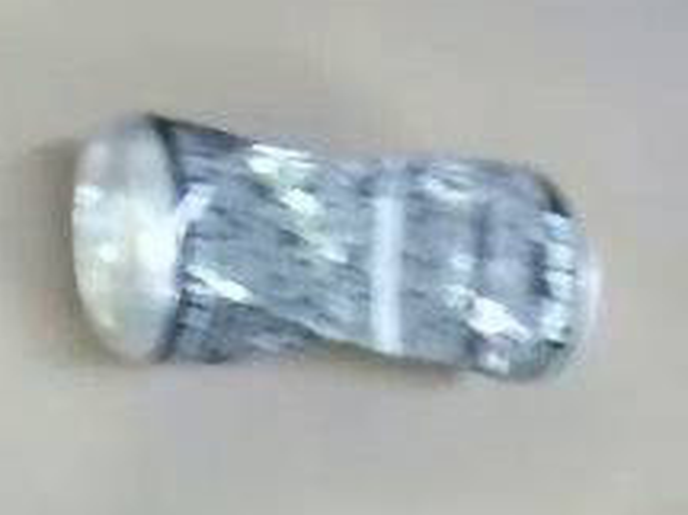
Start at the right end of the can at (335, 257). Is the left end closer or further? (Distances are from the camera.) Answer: Closer.
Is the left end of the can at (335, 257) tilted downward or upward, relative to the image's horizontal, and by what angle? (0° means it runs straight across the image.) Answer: 5° upward.
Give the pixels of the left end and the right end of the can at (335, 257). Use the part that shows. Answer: (72, 245) and (593, 286)
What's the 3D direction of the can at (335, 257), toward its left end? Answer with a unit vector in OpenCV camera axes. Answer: (-0.85, -0.03, -0.52)
